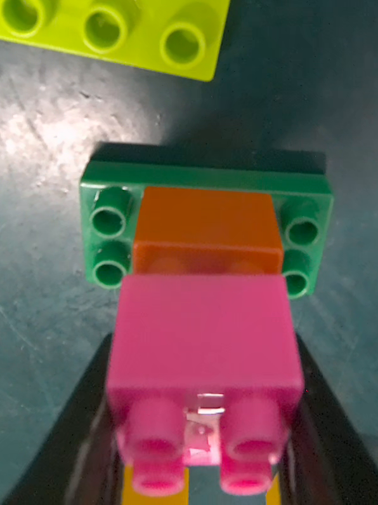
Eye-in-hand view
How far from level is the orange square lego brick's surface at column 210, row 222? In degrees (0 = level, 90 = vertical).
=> 88 degrees
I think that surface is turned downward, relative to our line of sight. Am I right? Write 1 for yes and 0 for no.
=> 0
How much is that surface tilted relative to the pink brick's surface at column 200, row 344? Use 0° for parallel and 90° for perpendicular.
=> 11 degrees
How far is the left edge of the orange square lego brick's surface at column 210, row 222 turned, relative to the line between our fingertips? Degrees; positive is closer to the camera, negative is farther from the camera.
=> 3
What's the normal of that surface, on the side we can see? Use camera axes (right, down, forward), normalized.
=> x=0.06, y=-0.77, z=-0.63
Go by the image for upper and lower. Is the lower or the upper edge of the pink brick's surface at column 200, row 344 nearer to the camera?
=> lower
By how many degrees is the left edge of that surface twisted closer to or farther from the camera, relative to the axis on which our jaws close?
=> 4 degrees closer
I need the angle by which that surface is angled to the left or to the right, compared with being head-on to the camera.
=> 6 degrees right
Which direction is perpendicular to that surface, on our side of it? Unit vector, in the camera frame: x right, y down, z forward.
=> x=0.07, y=-0.64, z=-0.77
